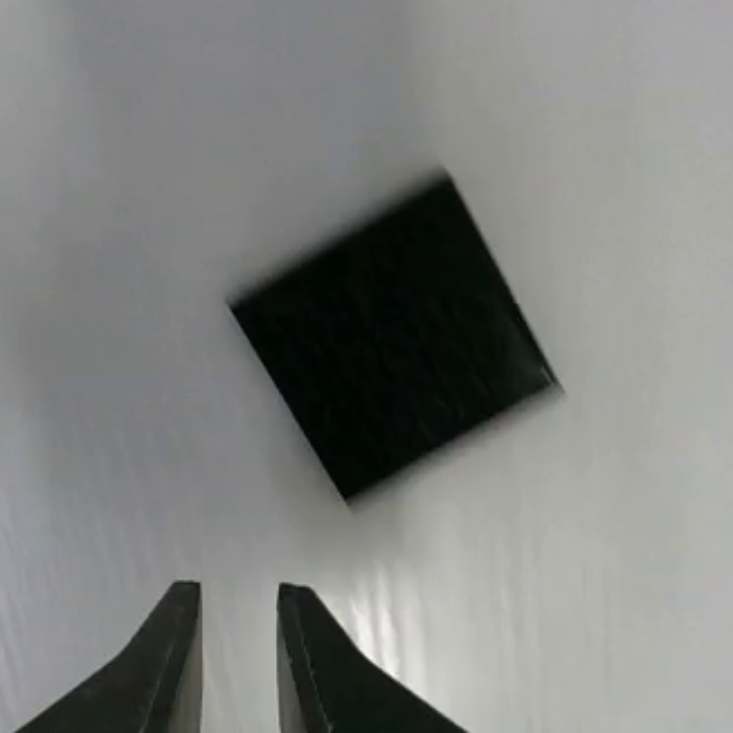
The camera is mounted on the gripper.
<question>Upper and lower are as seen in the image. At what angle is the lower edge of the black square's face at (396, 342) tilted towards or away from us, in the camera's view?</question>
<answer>away by 6°</answer>
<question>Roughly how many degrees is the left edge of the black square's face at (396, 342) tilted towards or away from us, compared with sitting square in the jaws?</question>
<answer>away by 3°</answer>
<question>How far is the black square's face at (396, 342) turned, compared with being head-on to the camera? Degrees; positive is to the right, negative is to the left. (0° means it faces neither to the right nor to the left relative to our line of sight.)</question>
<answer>7</answer>
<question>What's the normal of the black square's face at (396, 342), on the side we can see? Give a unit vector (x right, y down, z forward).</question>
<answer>x=0.09, y=0.12, z=-0.99</answer>
